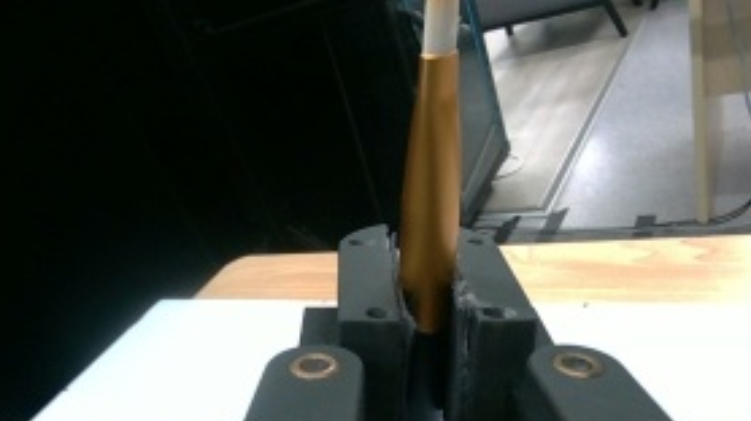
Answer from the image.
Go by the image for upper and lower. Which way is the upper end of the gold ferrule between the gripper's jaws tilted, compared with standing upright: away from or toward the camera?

Away

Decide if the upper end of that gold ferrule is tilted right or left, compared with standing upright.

Right

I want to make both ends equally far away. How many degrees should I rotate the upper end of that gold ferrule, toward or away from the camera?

Turn it 7 deg away from the camera

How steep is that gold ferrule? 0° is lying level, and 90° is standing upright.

63 deg

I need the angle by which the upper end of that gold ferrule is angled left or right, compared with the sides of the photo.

4 deg right

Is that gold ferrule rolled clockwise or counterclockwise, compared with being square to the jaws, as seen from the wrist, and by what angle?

2 deg clockwise

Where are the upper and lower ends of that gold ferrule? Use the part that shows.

(442, 52) and (424, 330)

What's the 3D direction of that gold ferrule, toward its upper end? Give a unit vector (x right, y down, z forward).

x=0.04, y=-0.99, z=-0.15

